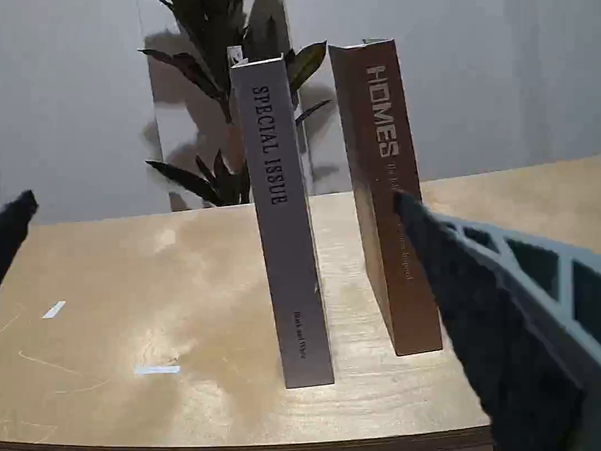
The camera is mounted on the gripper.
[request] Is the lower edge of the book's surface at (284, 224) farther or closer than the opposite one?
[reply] Farther.
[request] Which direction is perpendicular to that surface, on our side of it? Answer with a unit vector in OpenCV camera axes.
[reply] (0.03, 0.34, -0.94)
